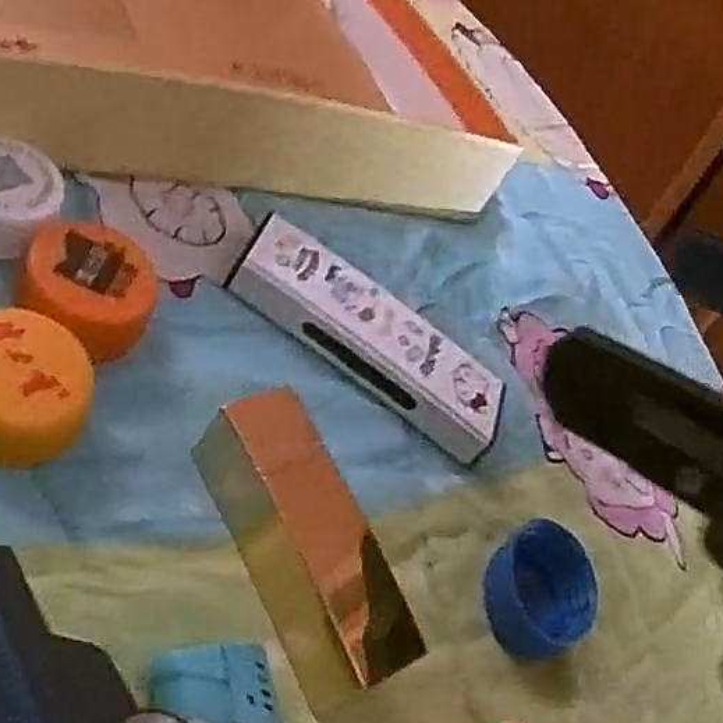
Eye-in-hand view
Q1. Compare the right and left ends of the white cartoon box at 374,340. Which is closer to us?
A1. The left end.

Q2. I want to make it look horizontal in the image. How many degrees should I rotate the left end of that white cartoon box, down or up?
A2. Turn it 38° down.

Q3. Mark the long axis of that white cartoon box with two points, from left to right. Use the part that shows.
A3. 247,246 and 495,439

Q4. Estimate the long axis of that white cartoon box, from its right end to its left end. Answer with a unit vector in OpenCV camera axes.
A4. (-0.81, -0.58, -0.14)

